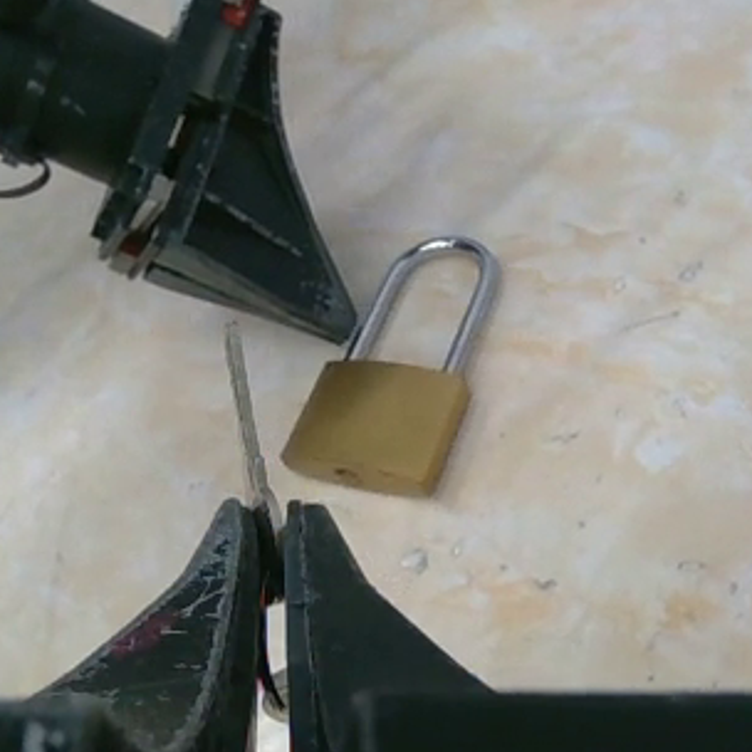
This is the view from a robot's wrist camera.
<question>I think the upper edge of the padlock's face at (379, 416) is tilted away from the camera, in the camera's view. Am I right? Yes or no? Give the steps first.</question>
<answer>Normal (right, down, forward): [-0.29, -0.61, -0.74]
Result: Yes</answer>
